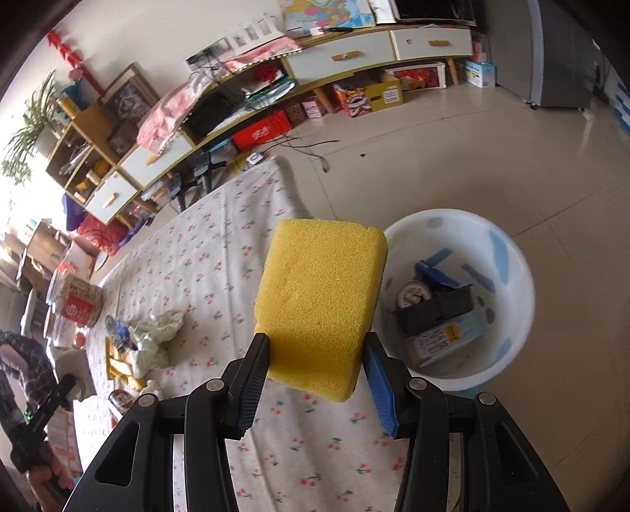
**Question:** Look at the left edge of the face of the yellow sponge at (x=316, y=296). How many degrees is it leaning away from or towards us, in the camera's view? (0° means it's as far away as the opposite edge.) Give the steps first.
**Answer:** Normal (right, down, forward): x=-0.31, y=-0.32, z=-0.89
Result: 18° away

